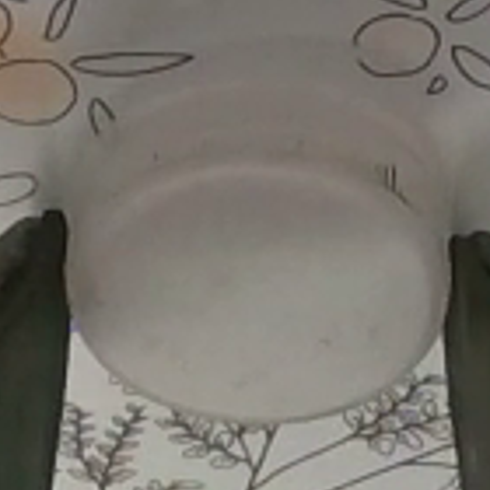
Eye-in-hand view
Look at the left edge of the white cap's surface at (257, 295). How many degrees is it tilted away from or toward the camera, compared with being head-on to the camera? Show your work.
Normal (right, down, forward): [-0.03, 0.62, -0.78]
Result: 2 deg away from the camera
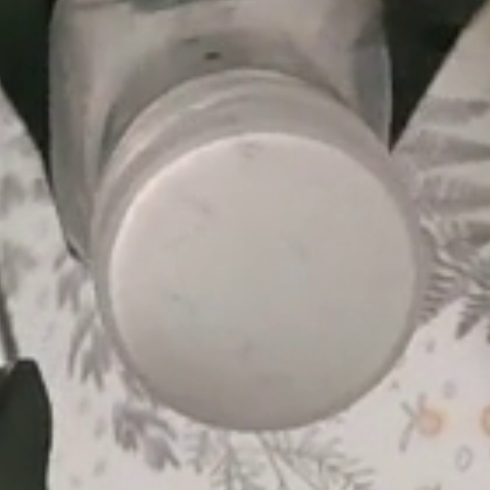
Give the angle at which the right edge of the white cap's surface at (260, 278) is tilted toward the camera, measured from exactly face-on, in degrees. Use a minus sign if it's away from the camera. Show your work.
Normal (right, down, forward): [0.08, 0.27, -0.96]
Result: -5
